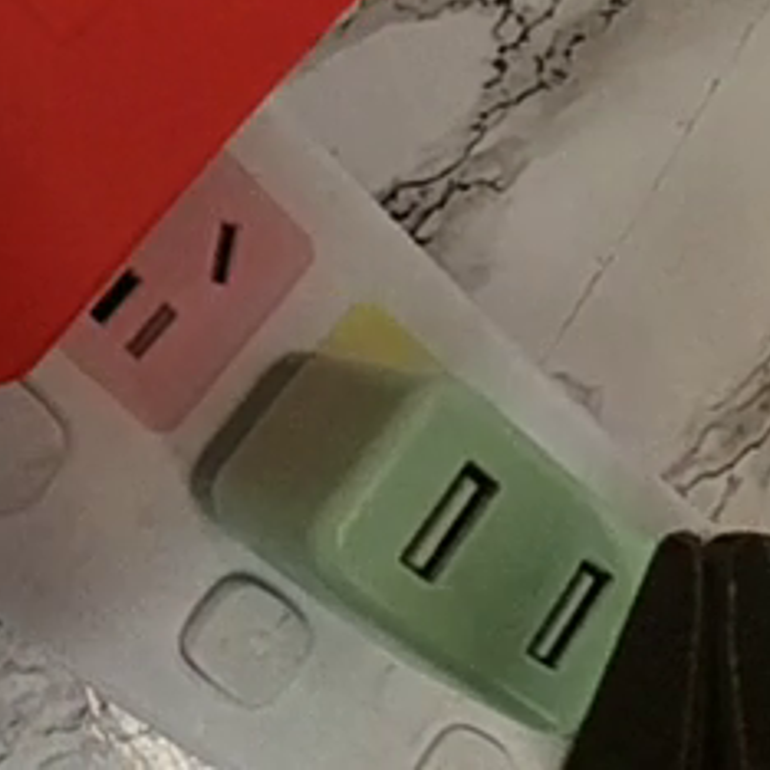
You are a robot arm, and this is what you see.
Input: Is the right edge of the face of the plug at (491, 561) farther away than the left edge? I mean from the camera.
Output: Yes
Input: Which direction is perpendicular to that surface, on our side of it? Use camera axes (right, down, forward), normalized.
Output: [0.41, 0.07, -0.91]
